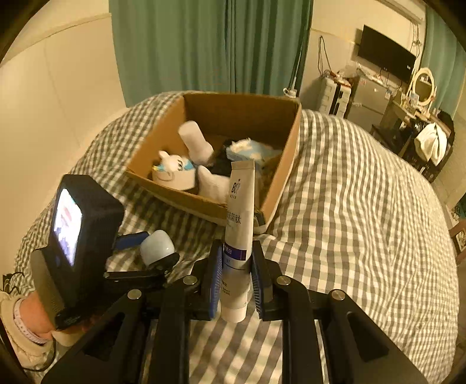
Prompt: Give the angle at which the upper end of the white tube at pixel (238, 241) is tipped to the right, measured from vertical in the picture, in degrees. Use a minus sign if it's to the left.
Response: 4

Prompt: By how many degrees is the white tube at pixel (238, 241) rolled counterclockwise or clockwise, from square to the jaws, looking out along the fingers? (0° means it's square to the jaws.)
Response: CW by 3°

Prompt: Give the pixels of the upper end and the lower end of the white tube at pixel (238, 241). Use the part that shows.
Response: (243, 159) and (233, 323)

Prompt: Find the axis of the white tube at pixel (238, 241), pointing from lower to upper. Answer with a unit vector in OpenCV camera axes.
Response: [0.06, -1.00, -0.01]

